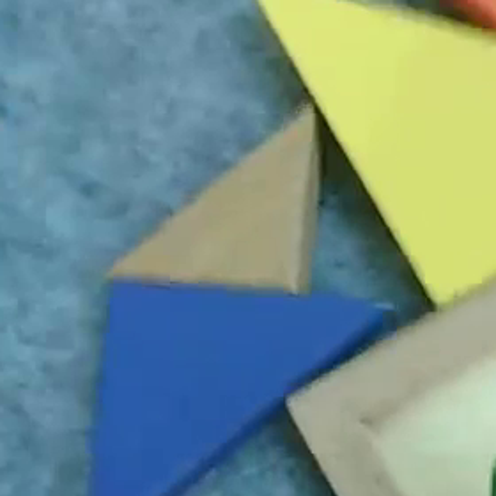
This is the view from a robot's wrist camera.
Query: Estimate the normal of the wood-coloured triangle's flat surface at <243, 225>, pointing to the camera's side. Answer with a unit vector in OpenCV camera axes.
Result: x=-0.32, y=-0.26, z=-0.91
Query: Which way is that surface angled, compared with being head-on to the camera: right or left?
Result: left
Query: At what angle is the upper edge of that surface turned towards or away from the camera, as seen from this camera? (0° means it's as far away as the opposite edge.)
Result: 17 degrees away
